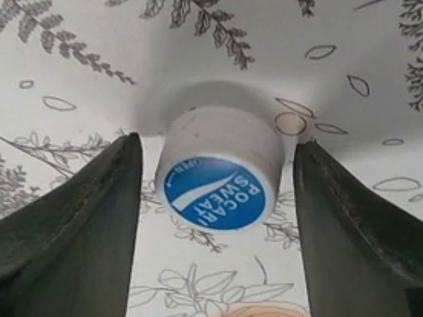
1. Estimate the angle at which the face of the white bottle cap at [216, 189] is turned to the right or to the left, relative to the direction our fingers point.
left by 6°
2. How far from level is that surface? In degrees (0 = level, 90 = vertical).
4°
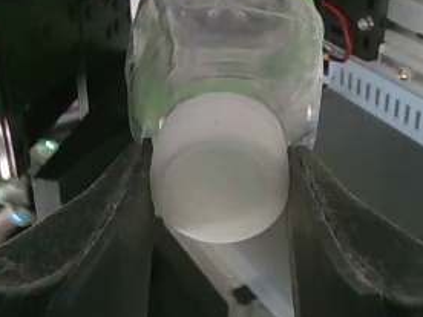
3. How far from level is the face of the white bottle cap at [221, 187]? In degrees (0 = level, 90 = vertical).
59°
